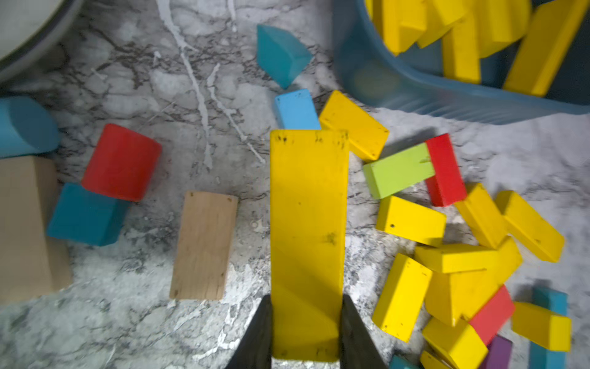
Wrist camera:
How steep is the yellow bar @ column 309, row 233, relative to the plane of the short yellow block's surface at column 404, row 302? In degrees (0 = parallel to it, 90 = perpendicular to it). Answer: 11 degrees.
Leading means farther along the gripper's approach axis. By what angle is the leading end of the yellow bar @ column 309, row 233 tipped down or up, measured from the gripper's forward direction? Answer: 71 degrees up.
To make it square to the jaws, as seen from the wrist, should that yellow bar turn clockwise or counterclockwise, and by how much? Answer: Turn it 3 degrees counterclockwise.
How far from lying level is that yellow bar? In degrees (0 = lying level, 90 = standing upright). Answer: 11 degrees.
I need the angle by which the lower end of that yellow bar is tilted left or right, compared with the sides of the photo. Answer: 3 degrees left.
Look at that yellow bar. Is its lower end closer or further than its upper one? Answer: Further.
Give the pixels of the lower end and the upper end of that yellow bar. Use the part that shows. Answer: column 304, row 360 and column 314, row 129
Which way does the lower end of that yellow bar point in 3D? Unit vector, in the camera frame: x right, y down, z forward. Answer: [-0.04, 0.99, 0.12]
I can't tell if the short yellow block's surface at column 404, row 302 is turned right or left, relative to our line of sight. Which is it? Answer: Right.
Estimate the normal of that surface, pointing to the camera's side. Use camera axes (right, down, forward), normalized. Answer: [0.19, -0.07, -0.98]
